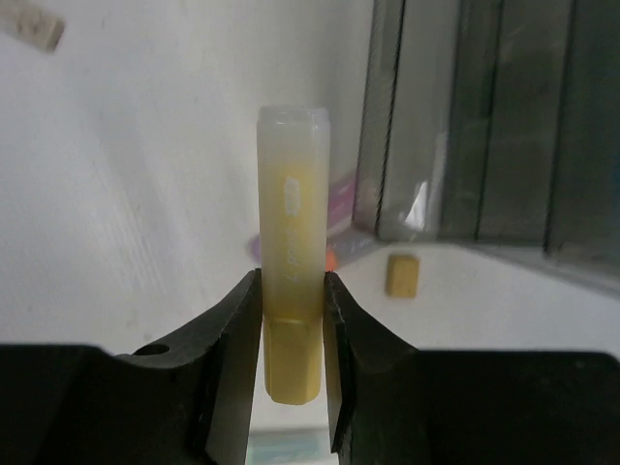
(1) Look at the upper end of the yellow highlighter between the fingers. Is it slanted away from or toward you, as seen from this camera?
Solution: toward
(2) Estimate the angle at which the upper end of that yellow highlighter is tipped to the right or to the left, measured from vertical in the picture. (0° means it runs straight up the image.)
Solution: right by 1 degree
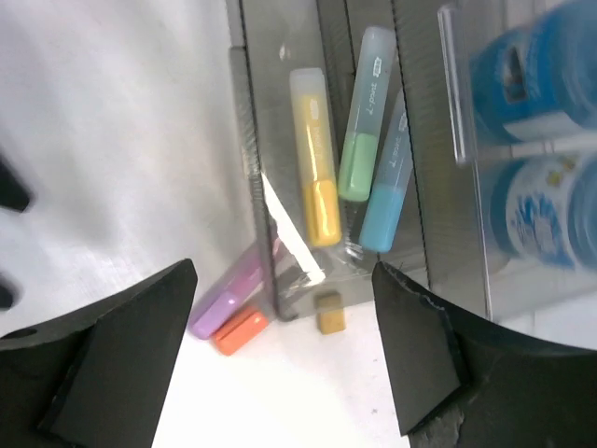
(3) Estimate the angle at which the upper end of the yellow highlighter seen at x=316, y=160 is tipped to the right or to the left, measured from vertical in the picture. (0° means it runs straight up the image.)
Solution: left by 6 degrees
